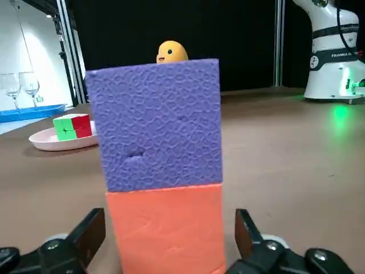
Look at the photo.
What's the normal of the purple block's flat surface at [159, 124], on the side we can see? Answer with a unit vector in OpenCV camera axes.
x=0.01, y=0.24, z=-0.97
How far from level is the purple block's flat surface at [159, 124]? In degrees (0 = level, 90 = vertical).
88°
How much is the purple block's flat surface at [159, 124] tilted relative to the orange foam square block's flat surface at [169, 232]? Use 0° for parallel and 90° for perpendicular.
2°
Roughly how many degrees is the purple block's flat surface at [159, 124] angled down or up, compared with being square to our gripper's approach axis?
down by 8°
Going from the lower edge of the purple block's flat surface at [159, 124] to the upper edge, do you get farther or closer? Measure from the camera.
closer
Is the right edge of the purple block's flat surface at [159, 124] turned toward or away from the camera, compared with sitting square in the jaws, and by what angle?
away by 2°
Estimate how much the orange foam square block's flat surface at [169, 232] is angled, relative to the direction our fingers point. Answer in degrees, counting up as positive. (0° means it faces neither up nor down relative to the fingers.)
-6
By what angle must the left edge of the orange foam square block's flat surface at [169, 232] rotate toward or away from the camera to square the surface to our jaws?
turn it away from the camera by 2°
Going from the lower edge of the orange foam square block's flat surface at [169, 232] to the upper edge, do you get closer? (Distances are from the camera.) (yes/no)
yes
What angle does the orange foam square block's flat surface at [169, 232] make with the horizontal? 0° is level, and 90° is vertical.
87°
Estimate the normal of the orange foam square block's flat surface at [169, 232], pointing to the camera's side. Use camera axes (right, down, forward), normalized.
x=0.01, y=0.21, z=-0.98
